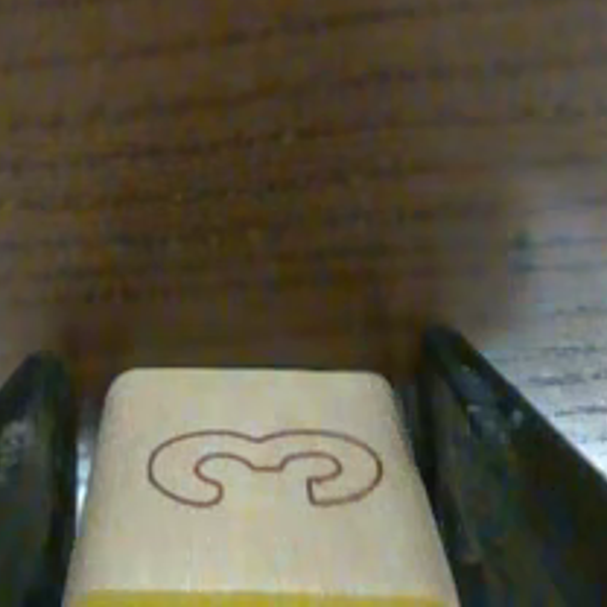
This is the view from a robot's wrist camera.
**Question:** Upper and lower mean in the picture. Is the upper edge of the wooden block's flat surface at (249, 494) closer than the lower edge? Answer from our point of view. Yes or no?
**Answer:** no

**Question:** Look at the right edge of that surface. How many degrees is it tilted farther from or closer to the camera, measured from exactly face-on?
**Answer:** 2 degrees farther

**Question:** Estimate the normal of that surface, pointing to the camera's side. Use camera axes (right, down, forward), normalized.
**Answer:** (0.05, -0.85, -0.52)

